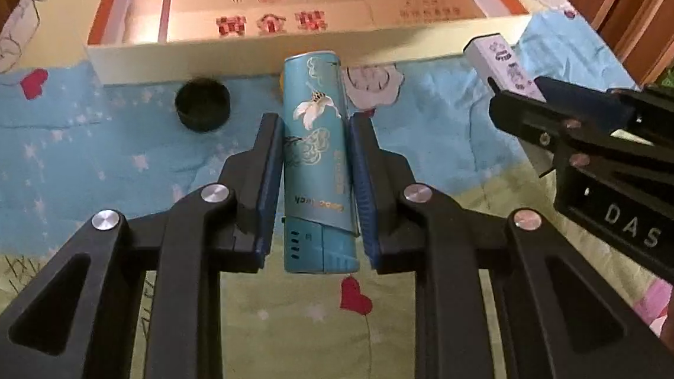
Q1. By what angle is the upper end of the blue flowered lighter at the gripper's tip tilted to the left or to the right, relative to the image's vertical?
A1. Left by 1 deg

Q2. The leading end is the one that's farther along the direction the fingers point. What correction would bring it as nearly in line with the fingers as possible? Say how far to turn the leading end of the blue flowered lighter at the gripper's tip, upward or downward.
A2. Turn it down by 34 deg

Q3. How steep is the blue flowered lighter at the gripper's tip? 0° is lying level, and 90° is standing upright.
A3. 8 deg

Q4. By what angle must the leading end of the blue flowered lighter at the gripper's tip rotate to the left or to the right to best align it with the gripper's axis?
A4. Turn it right by 1 deg

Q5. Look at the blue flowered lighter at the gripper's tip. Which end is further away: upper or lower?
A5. Upper

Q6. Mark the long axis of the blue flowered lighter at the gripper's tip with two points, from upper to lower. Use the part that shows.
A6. (x=314, y=52) and (x=319, y=273)

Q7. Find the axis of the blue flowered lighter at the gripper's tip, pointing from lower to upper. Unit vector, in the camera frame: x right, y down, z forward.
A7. x=-0.05, y=-0.96, z=0.26

